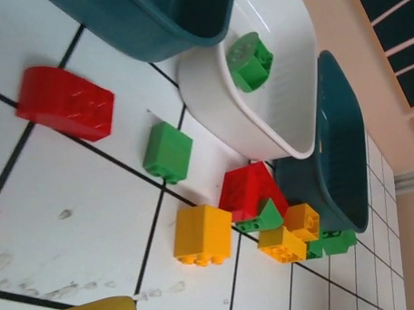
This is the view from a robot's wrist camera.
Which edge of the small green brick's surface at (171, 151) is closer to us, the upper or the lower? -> lower
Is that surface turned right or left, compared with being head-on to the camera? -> right
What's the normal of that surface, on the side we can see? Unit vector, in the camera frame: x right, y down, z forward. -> x=0.70, y=-0.27, z=-0.66
